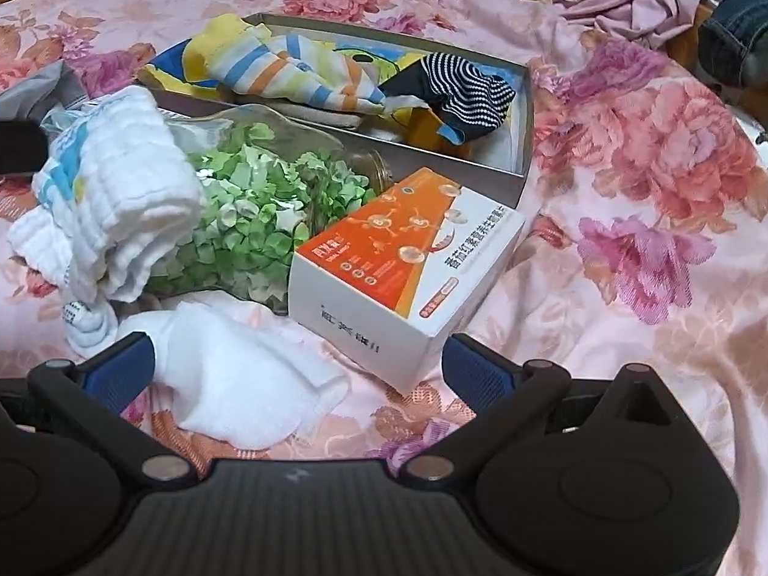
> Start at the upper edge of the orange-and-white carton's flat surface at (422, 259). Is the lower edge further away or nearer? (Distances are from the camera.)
Nearer.
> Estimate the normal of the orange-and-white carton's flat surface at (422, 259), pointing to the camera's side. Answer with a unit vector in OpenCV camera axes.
x=0.18, y=-0.72, z=-0.67
